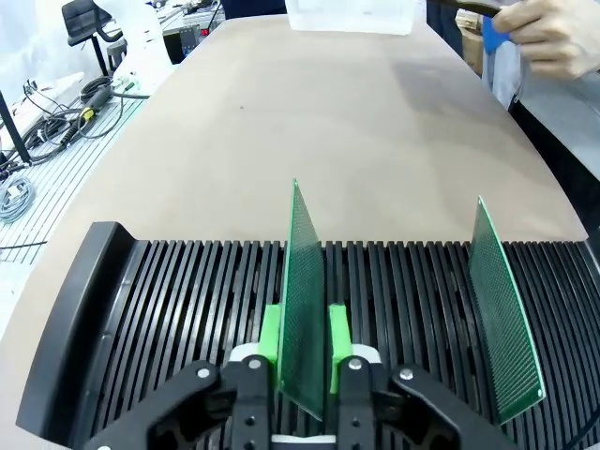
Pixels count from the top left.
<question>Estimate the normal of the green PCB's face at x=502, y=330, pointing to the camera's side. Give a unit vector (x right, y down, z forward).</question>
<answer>(-0.96, 0.15, 0.24)</answer>
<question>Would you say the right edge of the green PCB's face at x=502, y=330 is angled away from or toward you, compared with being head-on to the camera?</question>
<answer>toward</answer>
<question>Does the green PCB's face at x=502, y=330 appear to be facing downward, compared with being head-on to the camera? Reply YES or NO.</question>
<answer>YES</answer>
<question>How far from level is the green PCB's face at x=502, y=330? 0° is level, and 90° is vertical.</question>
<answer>77°</answer>
